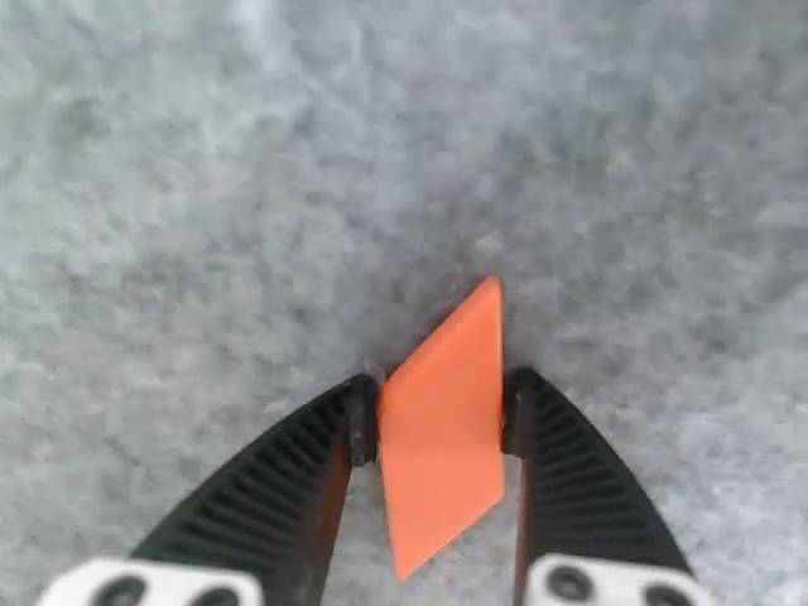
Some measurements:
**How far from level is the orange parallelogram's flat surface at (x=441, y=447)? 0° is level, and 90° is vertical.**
7 deg.

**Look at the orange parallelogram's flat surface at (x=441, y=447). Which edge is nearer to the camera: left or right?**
Left.

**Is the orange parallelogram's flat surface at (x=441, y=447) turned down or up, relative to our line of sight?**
Down.

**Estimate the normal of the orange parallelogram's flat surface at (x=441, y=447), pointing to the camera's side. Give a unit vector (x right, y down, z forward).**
(0.07, 0.42, -0.91)

